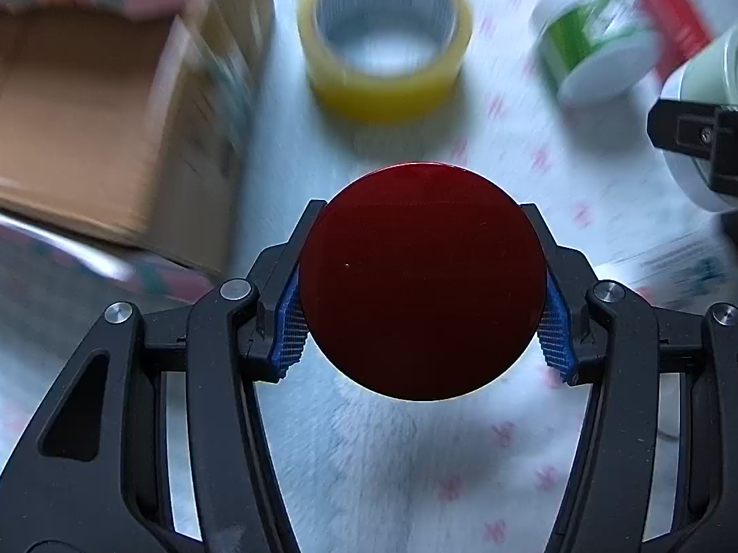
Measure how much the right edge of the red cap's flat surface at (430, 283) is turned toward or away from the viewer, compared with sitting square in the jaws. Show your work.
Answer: Normal (right, down, forward): (-0.05, 0.14, -0.99)
Line between the fingertips: (0.99, 0.03, -0.11)
Result: 4 degrees away from the viewer
